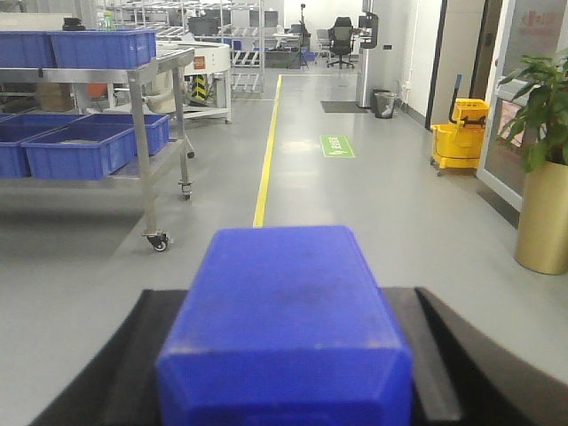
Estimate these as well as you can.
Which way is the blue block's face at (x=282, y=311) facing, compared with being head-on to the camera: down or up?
up

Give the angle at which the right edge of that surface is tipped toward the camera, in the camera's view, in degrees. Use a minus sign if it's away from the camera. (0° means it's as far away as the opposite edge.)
6

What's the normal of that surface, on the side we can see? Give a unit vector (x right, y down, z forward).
(-0.06, -0.92, -0.40)

